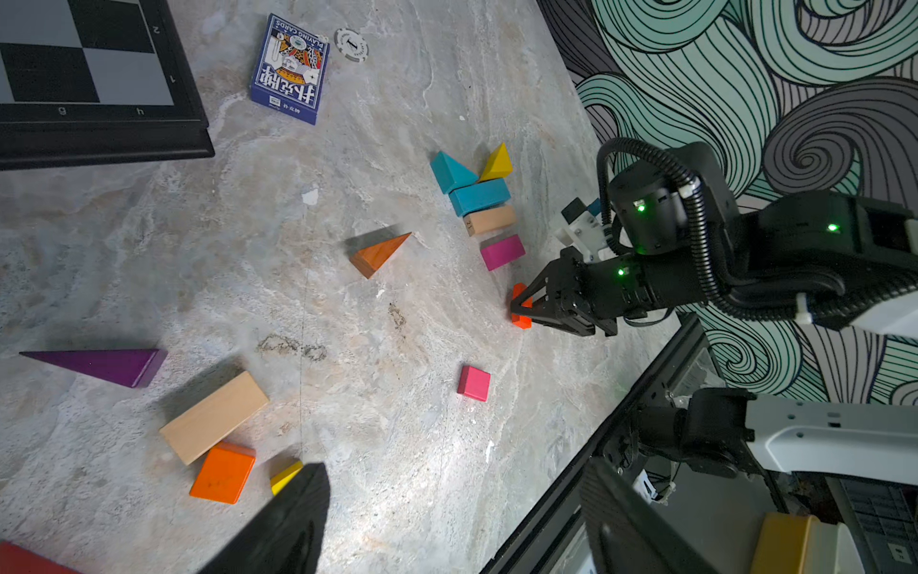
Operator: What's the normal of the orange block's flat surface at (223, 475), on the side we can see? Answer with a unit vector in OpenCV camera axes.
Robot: [0.50, -0.22, -0.84]
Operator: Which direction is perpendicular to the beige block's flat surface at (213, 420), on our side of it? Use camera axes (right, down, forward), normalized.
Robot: [0.50, -0.23, -0.83]
